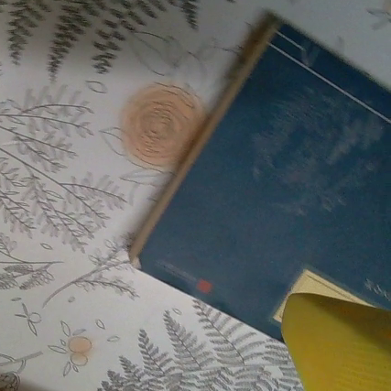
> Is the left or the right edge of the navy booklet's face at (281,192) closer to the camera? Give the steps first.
Normal (right, down, forward): [0.25, 0.28, -0.93]
Result: the left edge
